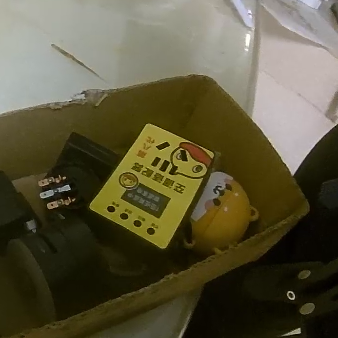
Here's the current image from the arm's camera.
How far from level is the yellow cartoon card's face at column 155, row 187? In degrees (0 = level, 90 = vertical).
12 degrees.

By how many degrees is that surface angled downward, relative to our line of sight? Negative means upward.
-37

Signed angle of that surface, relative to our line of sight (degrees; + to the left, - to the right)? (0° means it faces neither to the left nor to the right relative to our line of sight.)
-8

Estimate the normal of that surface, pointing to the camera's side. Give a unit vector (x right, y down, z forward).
[0.14, -0.64, -0.76]

